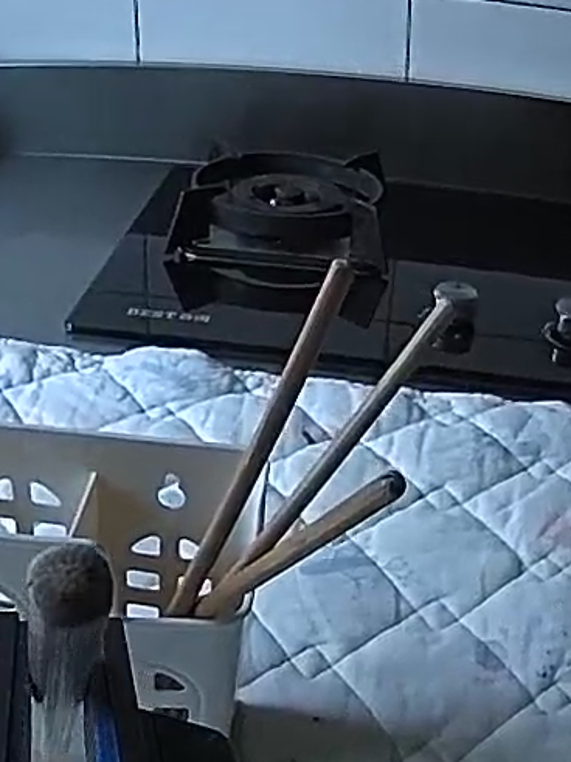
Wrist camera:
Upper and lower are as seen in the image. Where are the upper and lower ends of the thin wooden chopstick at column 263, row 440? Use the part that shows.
column 347, row 259 and column 173, row 618
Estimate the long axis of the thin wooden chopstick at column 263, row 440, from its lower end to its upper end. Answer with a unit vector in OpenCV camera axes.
(0.39, -0.82, -0.41)
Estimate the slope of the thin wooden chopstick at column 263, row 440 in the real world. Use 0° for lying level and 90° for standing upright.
70°.
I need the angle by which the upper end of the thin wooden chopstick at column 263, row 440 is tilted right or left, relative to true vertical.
Right by 20°.
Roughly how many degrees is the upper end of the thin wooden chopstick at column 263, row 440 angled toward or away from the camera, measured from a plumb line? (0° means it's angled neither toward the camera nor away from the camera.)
Away by 3°.
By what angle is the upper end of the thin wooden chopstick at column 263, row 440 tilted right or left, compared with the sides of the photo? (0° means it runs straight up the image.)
Right by 26°.
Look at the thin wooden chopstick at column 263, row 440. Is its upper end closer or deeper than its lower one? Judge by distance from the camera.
Closer.
